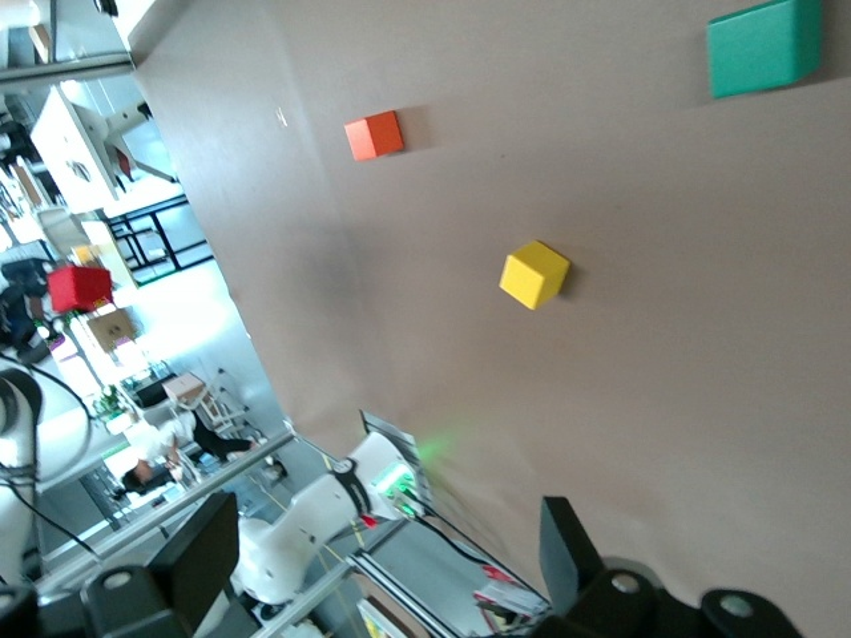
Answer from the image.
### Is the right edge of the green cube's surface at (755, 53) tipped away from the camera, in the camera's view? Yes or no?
no

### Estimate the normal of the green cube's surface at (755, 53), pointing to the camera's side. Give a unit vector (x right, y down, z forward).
(-0.72, 0.42, -0.56)

